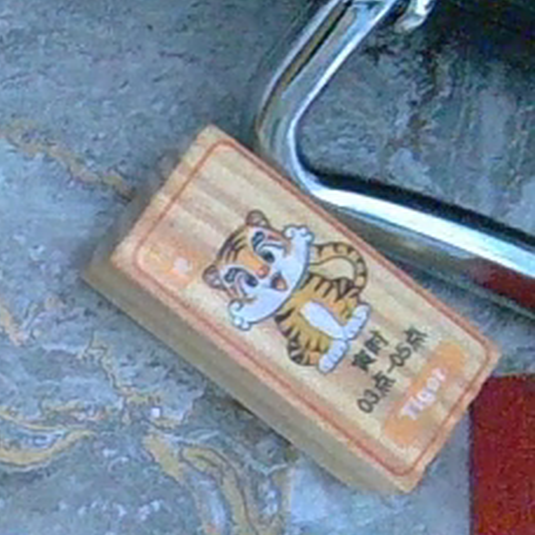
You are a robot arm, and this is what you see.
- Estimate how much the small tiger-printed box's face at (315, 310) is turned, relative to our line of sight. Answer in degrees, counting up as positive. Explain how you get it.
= Normal (right, down, forward): x=0.50, y=-0.16, z=-0.85
Result: 8
